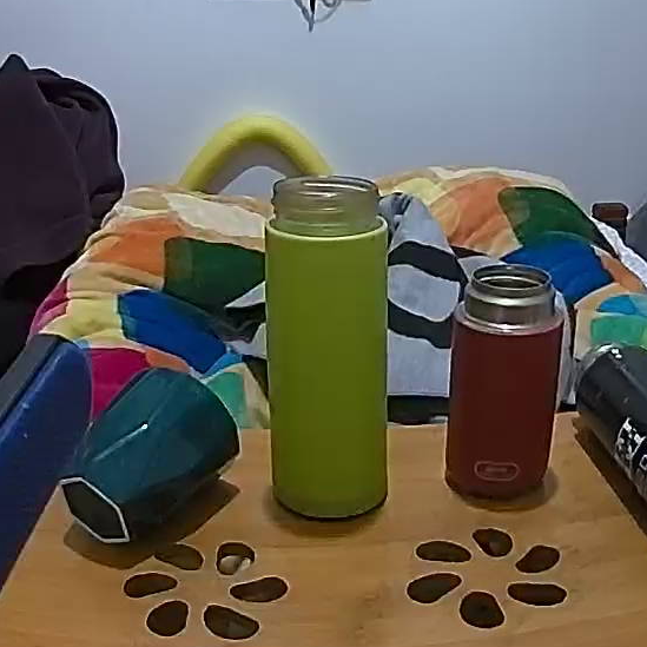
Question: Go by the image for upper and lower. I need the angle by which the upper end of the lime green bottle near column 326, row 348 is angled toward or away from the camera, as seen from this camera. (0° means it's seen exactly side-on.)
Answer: 25° toward the camera.

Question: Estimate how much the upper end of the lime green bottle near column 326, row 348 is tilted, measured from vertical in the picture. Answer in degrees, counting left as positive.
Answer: 0

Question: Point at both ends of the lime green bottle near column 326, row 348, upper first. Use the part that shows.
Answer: column 327, row 177 and column 328, row 519

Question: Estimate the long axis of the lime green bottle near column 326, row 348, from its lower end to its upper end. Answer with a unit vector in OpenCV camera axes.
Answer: [0.00, -0.93, -0.36]

